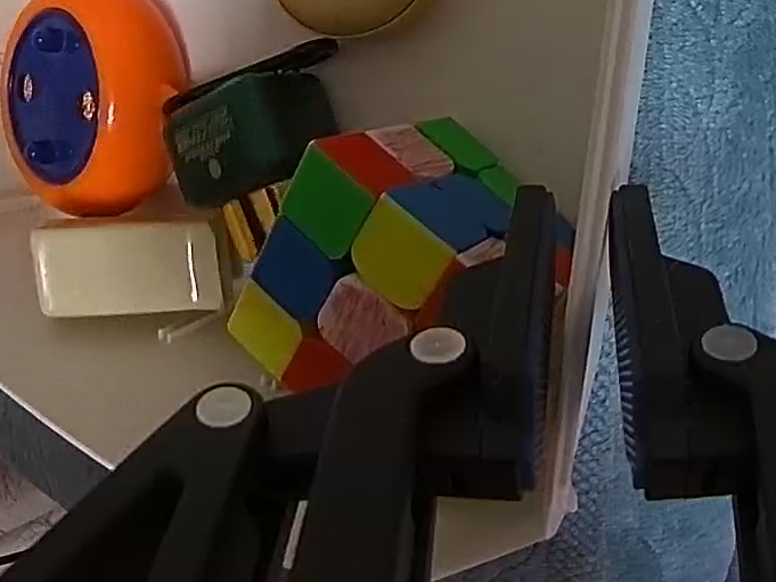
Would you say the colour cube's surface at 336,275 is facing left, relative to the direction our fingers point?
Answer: yes
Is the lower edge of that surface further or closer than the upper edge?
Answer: further
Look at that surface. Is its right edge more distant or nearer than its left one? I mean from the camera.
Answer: nearer
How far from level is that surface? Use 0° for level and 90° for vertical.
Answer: 4 deg
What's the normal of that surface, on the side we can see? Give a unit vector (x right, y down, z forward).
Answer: x=-0.49, y=0.23, z=-0.84
